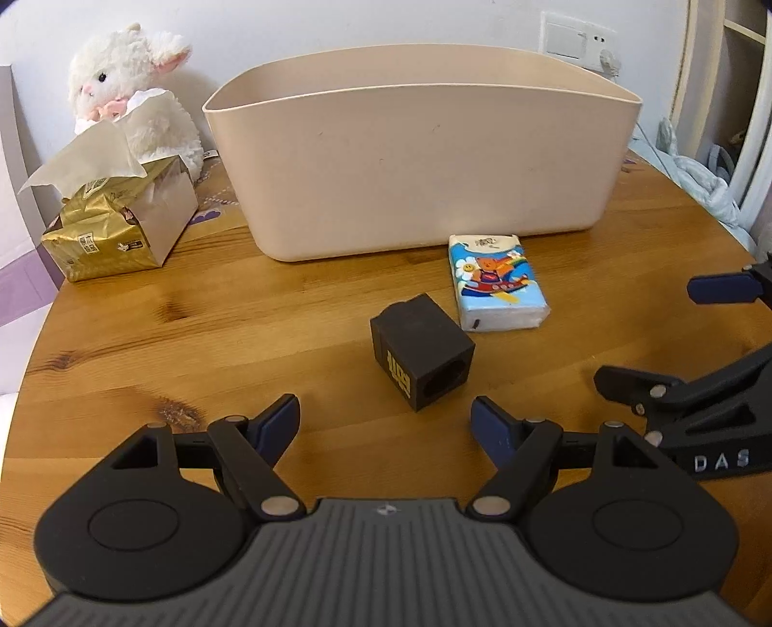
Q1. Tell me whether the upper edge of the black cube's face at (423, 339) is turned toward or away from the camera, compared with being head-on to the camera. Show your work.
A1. Normal (right, down, forward): (-0.06, -0.66, -0.75)
Result: Away from the camera

